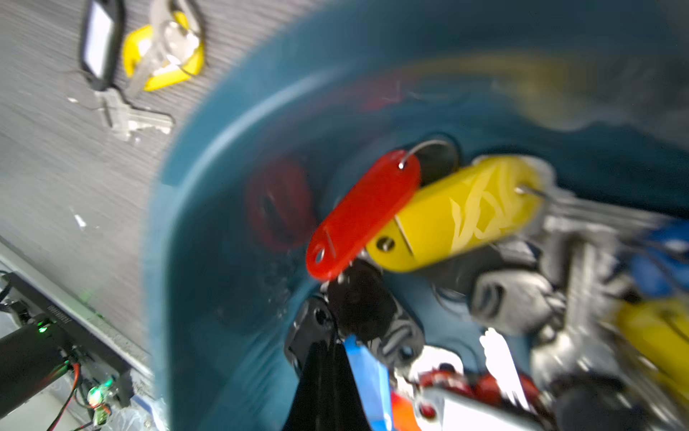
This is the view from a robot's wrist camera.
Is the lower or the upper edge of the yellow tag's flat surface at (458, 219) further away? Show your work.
Normal (right, down, forward): (-0.09, 0.28, -0.96)
Result: Lower.
